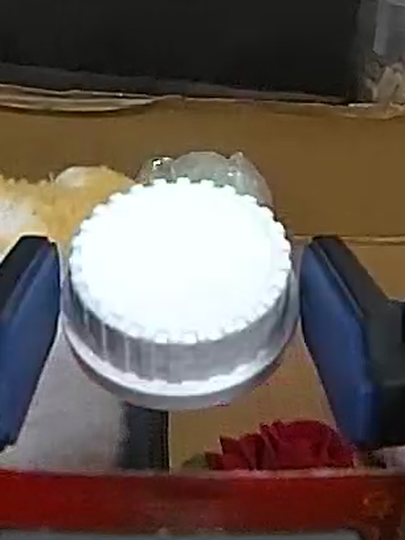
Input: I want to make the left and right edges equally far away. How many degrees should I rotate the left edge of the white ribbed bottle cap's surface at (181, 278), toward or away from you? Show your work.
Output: Normal (right, down, forward): x=-0.01, y=-0.69, z=-0.73
Result: turn it toward me by 2 degrees
